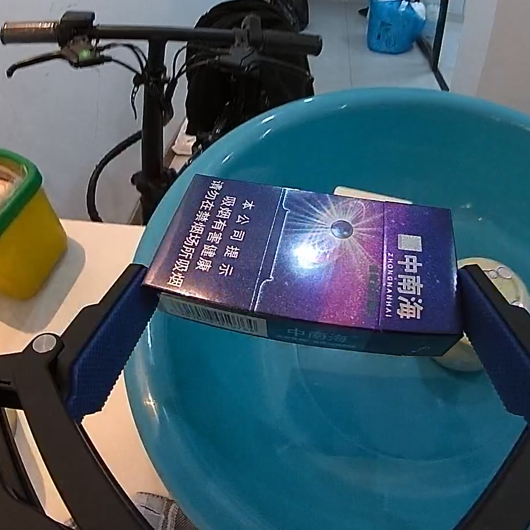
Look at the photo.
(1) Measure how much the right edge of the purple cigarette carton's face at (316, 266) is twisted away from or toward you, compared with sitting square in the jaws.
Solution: 1° away
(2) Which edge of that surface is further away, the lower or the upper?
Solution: Upper
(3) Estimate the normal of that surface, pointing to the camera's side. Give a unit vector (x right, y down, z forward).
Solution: [-0.05, -0.48, -0.87]
